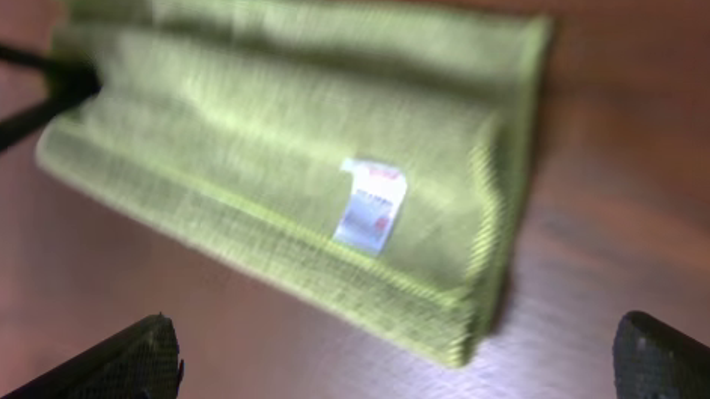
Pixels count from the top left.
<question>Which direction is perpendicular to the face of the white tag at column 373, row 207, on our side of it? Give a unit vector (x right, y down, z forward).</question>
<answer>[-0.60, 0.13, -0.79]</answer>
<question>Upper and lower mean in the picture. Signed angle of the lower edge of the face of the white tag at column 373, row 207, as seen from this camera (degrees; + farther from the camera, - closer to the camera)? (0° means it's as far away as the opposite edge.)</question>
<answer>10</answer>
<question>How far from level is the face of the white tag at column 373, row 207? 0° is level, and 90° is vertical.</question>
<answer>2°</answer>
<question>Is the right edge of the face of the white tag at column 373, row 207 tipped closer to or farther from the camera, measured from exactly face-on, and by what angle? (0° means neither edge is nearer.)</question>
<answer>Closer by 35°</answer>
